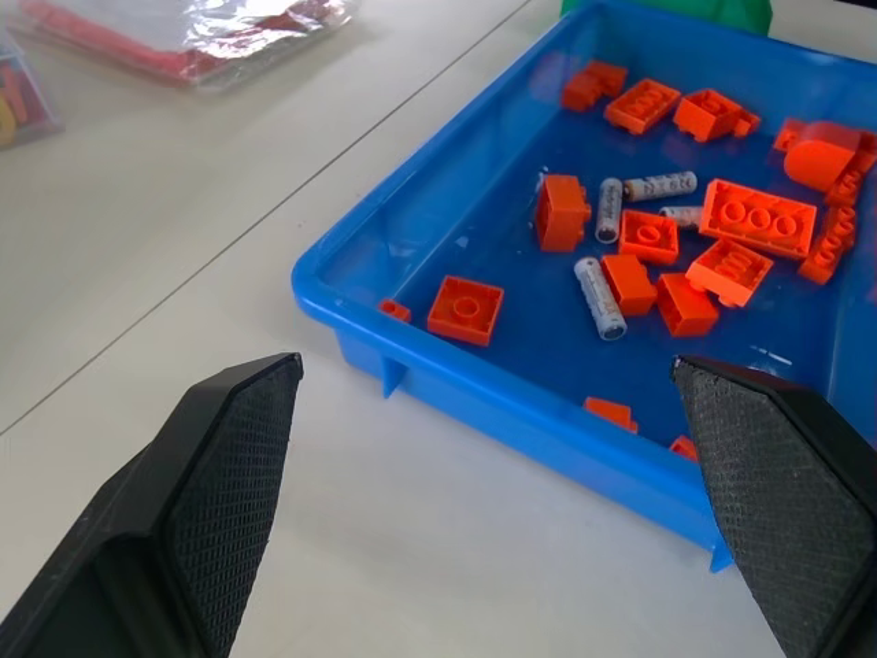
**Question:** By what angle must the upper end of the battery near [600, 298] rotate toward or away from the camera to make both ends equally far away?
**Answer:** Turn it toward the camera by 33 degrees.

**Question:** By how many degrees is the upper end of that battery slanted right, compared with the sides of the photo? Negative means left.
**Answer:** -23

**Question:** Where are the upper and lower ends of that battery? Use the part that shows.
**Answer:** [583, 258] and [616, 339]

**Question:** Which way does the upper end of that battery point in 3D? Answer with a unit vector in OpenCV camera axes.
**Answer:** [-0.15, -0.81, 0.57]

